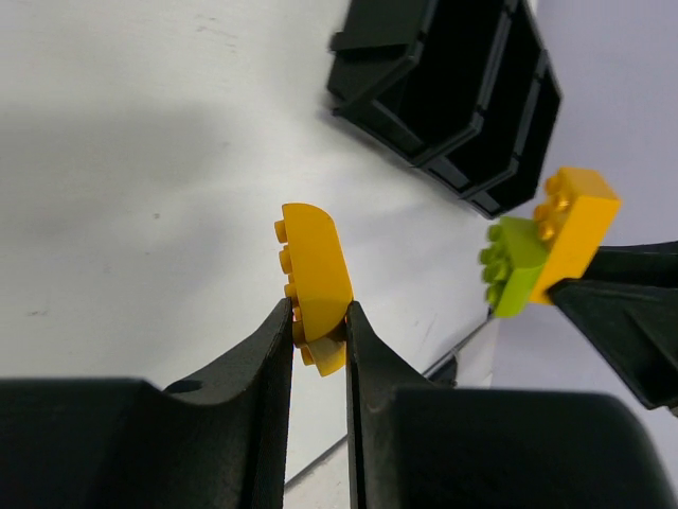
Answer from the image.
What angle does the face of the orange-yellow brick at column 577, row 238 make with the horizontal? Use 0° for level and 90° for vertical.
54°

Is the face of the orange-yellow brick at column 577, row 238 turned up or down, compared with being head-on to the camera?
Down

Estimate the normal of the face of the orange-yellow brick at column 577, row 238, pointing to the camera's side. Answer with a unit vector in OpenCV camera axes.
(-0.04, 0.59, -0.81)

